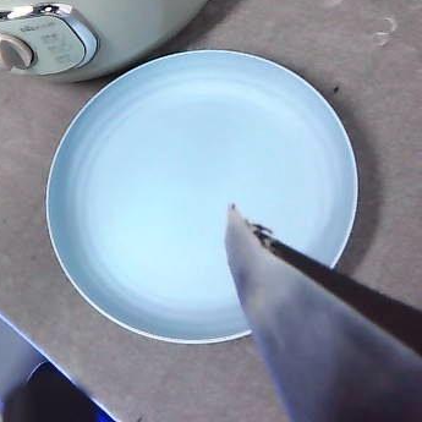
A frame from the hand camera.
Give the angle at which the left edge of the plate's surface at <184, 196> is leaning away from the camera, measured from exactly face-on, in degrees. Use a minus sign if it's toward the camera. 15
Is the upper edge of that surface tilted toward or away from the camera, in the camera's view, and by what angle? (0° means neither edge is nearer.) 19° away
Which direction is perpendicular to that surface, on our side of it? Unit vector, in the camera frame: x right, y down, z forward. (-0.20, -0.29, -0.94)
